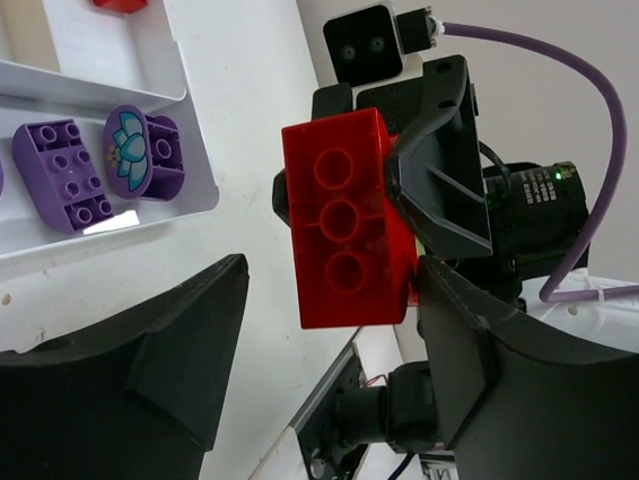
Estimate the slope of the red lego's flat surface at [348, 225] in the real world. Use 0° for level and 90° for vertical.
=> 86°
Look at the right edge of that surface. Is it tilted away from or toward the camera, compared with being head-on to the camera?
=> Toward the camera
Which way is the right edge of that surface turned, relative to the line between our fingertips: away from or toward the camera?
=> Toward the camera
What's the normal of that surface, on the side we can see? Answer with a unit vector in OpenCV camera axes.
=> x=-0.33, y=0.06, z=-0.94
